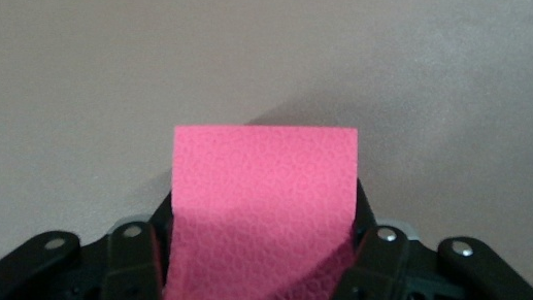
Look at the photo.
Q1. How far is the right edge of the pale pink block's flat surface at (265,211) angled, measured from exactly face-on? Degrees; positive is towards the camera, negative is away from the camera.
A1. 3

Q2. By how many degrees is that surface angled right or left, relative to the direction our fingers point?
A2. 2° right

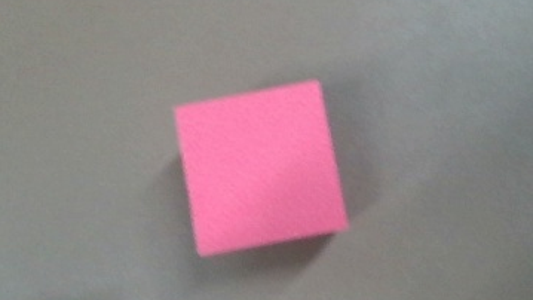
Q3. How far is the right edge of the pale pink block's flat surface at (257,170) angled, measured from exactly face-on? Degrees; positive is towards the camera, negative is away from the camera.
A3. 6

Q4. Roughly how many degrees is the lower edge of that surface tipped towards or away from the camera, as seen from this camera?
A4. 5° towards

